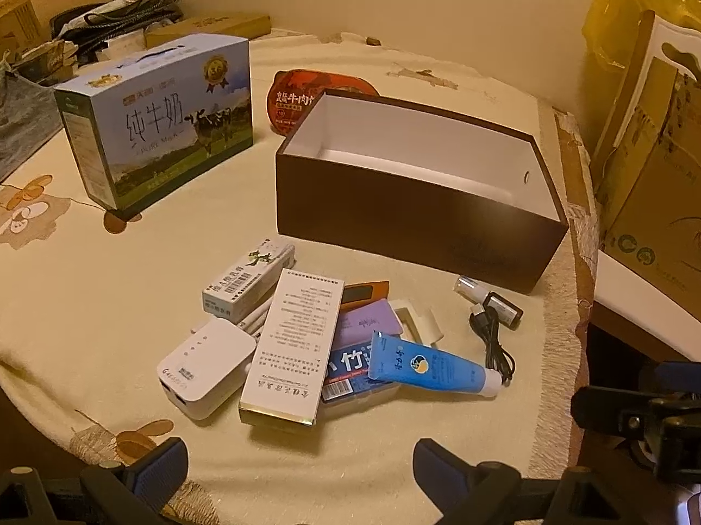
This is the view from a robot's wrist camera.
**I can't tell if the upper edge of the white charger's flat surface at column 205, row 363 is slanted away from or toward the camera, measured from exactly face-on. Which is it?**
Away.

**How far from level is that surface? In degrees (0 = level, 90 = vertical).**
4 deg.

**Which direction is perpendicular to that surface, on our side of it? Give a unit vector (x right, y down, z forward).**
(0.11, -0.75, -0.65)

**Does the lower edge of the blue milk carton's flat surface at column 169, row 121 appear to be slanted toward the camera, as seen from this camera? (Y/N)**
N

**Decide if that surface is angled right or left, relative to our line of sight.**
Right.

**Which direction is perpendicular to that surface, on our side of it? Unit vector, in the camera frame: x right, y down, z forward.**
(0.82, 0.45, -0.34)

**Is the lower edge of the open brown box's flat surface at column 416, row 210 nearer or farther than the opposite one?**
Farther.

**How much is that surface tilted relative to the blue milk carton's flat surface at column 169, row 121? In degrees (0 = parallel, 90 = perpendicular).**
67 deg.

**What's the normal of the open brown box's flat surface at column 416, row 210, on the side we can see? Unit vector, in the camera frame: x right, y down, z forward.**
(-0.19, 0.68, -0.71)

